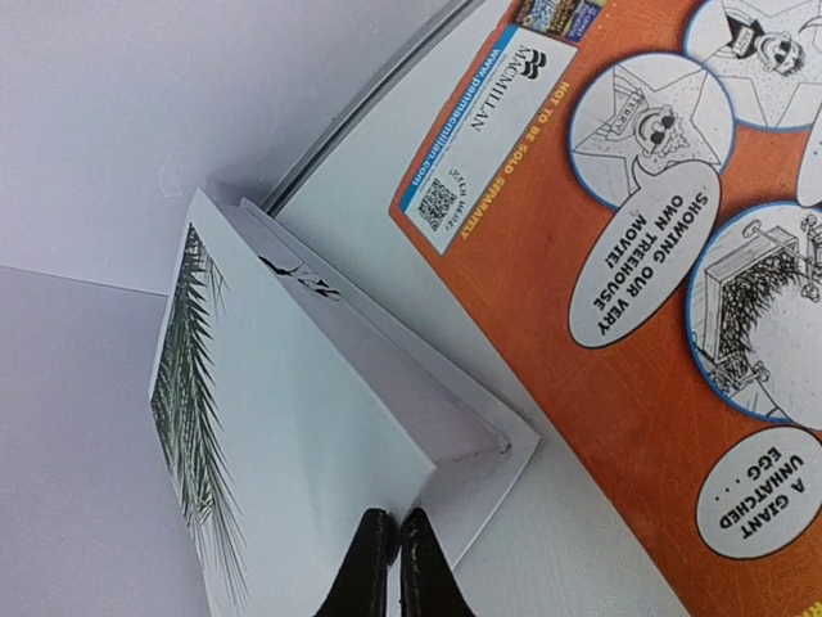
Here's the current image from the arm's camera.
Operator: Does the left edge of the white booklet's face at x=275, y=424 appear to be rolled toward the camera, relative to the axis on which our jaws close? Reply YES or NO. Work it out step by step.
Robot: Normal (right, down, forward): (-0.72, -0.10, -0.69)
Line between the fingertips: (1.00, 0.00, 0.02)
Result: NO
